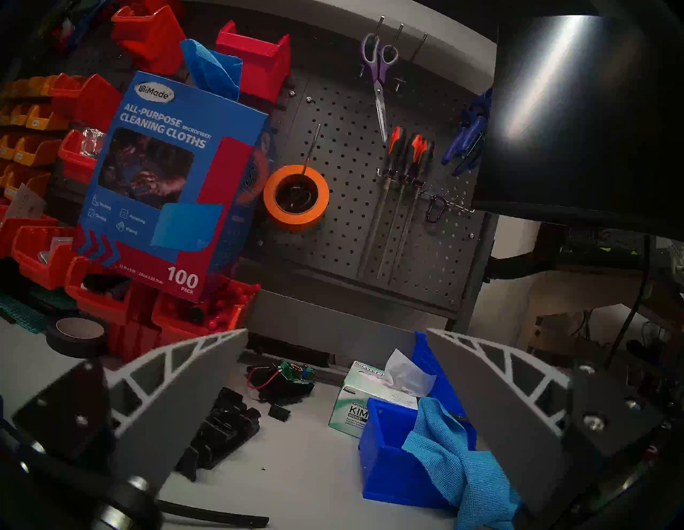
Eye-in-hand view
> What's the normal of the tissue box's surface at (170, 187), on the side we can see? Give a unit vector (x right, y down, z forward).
[0.18, 0.12, -0.98]
